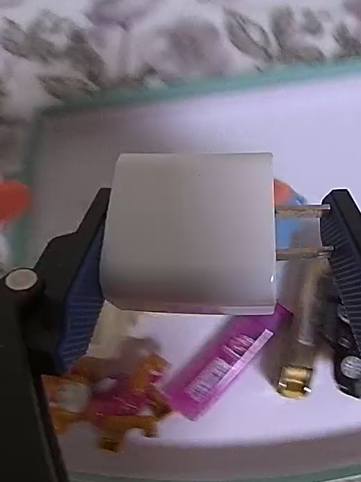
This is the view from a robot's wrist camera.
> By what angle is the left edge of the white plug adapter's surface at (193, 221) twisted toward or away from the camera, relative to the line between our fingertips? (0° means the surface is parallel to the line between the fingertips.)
4 degrees away
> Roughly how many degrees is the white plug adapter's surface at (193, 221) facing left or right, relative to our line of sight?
7 degrees left
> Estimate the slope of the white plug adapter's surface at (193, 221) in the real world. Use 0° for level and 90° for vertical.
6 degrees
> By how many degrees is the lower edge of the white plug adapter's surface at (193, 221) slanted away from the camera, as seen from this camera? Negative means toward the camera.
-21
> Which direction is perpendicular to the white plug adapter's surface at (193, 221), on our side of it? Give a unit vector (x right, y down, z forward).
x=-0.15, y=-0.32, z=-0.94
